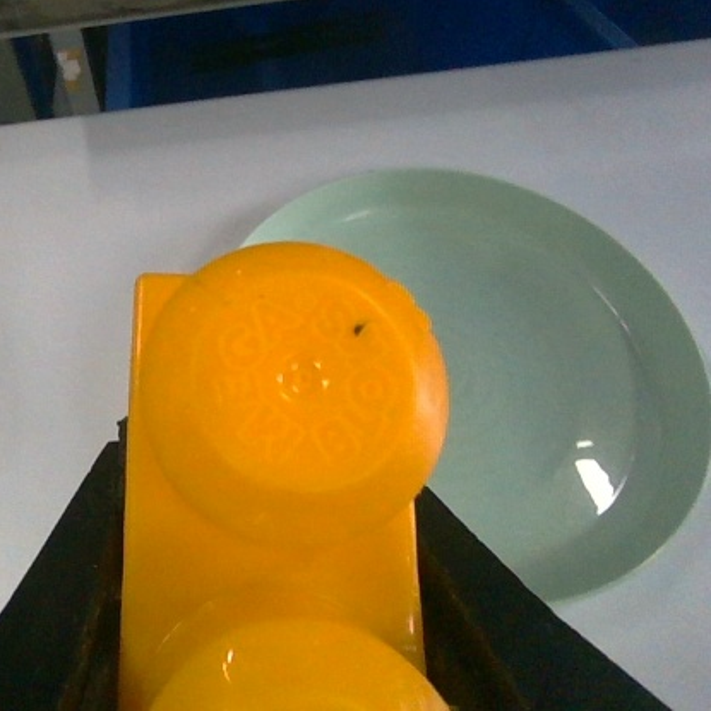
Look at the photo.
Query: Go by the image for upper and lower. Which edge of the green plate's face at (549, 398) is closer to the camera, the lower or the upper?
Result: the lower edge
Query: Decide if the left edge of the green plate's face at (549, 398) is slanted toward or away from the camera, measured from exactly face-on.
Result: toward the camera
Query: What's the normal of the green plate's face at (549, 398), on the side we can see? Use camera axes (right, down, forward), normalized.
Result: x=0.11, y=-0.47, z=-0.88
